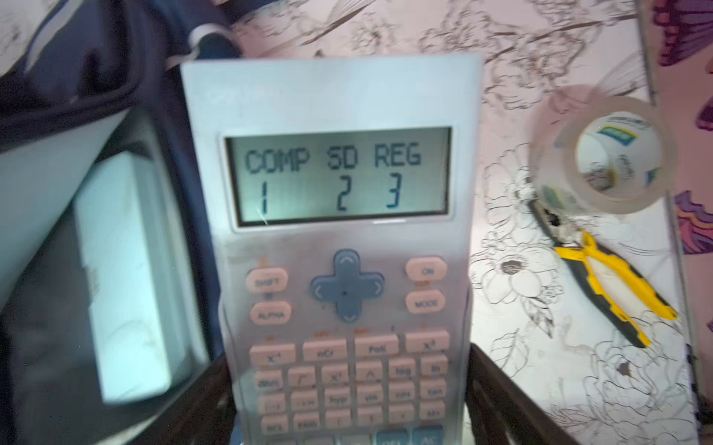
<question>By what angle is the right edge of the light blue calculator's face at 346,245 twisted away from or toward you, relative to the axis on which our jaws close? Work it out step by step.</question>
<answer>Normal (right, down, forward): (0.07, 0.23, -0.97)
Line between the fingertips: (1.00, 0.00, 0.04)
Result: away from me by 2°</answer>
